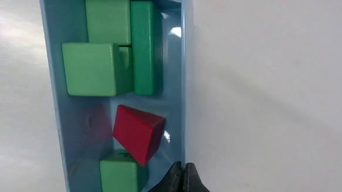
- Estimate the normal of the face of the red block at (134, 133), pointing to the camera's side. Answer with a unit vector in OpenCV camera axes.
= (-0.63, -0.06, -0.78)
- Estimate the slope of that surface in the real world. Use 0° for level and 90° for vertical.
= 55°
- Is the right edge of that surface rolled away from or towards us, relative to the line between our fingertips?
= towards
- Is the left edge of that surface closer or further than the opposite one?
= further
